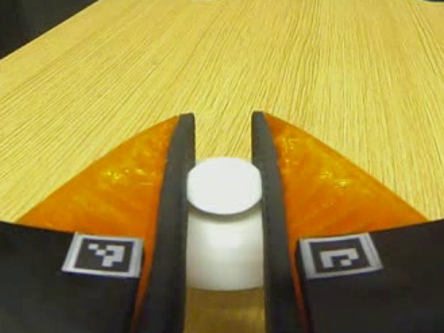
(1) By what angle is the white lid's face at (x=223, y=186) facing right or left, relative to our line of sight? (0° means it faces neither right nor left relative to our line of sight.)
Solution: 2° left
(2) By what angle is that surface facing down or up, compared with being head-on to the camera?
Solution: 38° up
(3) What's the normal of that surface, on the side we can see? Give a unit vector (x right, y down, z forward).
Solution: x=-0.03, y=-0.66, z=-0.75
